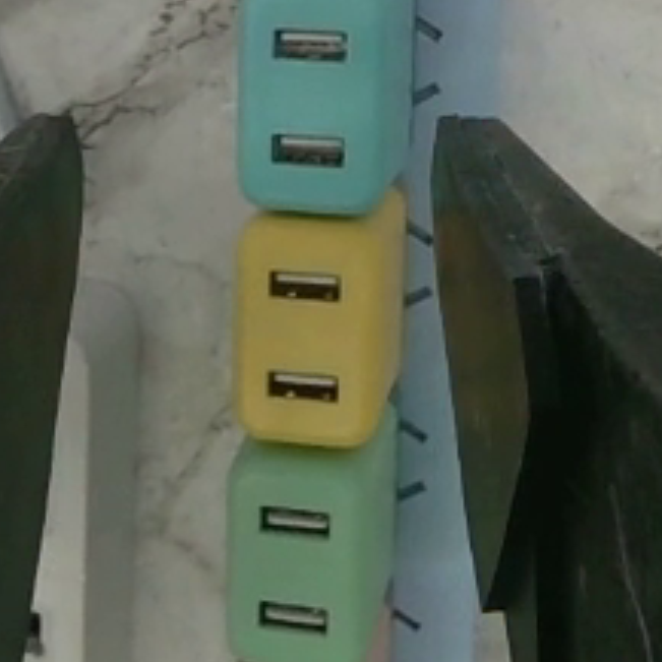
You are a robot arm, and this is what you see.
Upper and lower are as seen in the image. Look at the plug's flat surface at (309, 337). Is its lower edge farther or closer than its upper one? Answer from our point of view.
Farther
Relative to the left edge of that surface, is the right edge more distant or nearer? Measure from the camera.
Nearer
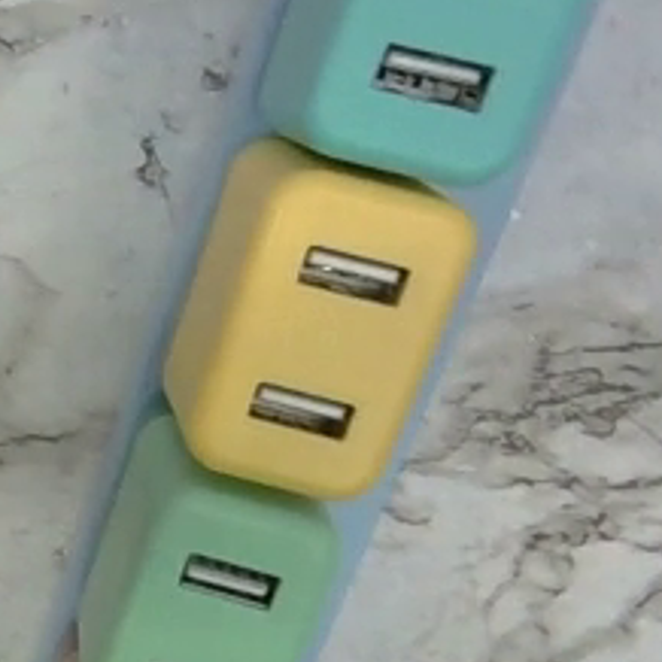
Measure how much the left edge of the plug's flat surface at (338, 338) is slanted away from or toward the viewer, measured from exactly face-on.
Toward by 9°
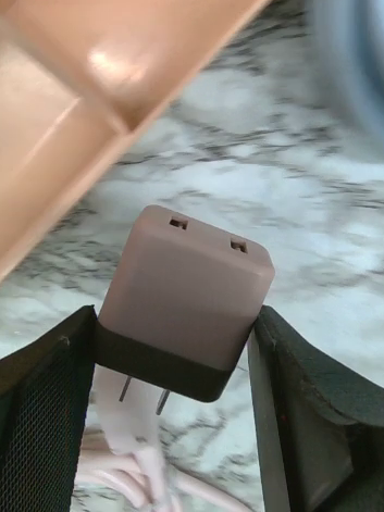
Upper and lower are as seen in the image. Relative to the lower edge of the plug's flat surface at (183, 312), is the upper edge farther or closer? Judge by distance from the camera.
Closer
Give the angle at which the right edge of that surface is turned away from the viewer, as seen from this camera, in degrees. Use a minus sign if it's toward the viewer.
-3
